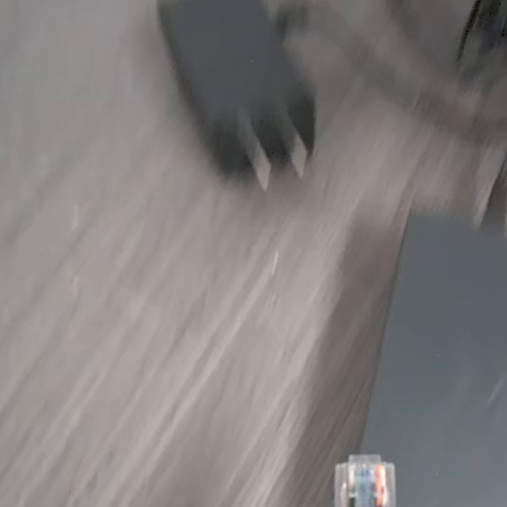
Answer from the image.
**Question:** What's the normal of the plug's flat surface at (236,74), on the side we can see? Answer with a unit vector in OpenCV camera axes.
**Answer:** (-0.10, -0.54, -0.84)

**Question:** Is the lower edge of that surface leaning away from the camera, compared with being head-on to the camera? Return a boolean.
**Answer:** False

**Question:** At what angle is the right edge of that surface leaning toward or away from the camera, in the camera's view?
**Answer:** 8 degrees toward.

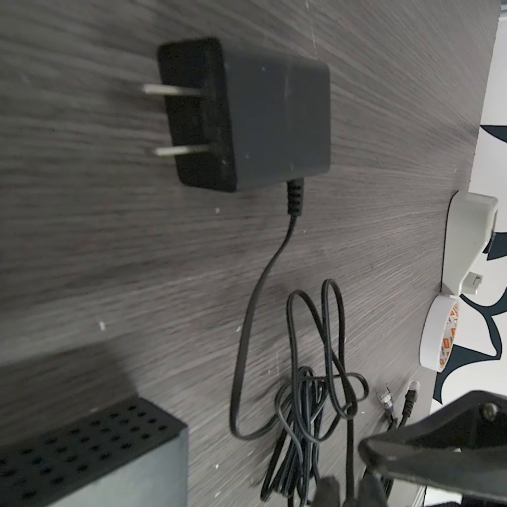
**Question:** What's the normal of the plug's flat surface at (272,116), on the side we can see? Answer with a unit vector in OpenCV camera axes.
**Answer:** (0.72, 0.14, -0.68)

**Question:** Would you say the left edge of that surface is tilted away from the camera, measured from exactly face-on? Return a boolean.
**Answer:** False

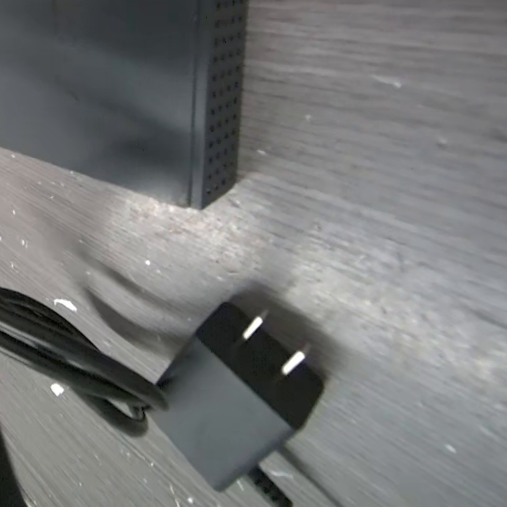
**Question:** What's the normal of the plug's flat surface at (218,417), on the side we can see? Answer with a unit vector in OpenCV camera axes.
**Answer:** (-0.40, 0.39, -0.83)

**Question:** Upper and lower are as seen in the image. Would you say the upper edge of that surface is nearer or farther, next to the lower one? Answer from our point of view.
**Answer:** Nearer.

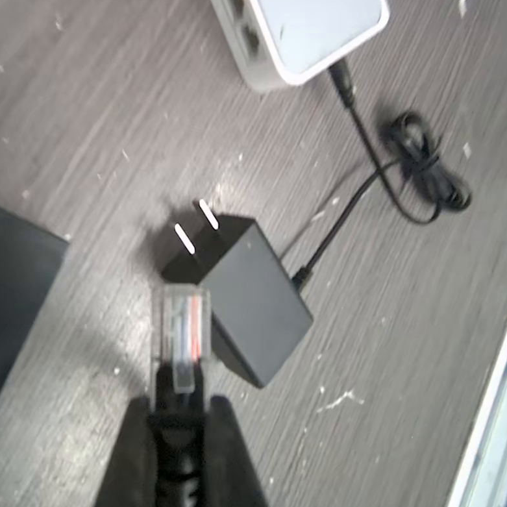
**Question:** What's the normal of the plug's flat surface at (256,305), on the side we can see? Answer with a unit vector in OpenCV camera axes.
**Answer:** (0.61, 0.14, -0.78)

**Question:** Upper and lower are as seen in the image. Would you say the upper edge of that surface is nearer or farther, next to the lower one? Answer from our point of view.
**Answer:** Nearer.

